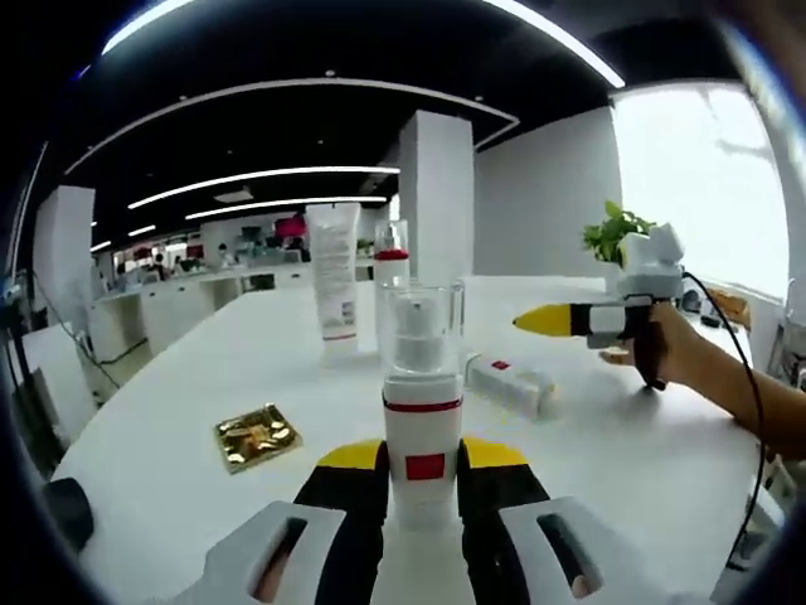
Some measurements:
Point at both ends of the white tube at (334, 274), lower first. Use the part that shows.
(341, 344) and (331, 204)

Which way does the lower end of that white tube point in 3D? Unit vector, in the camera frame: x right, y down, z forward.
x=0.06, y=0.99, z=0.13

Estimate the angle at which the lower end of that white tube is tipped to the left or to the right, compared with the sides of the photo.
Right by 4 degrees

